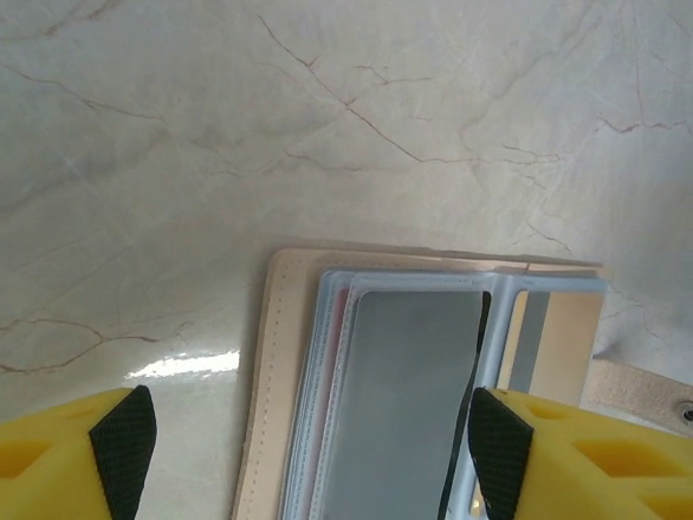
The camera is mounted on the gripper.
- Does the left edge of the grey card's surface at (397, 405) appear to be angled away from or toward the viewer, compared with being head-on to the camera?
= toward the viewer
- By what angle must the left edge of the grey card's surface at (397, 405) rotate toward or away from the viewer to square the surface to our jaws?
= turn it 27 degrees away from the viewer
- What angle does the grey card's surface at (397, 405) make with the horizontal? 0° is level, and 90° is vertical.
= 1 degree
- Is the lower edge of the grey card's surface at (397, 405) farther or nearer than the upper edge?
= farther
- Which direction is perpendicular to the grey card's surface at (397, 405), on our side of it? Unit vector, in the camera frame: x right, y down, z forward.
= x=0.53, y=0.23, z=-0.82
